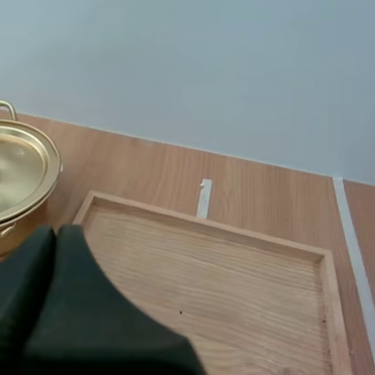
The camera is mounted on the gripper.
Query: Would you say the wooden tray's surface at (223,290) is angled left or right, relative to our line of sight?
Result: right
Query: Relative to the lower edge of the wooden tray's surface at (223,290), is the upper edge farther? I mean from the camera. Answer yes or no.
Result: yes
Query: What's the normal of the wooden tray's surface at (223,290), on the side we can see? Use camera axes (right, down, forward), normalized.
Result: (0.15, -0.71, -0.69)
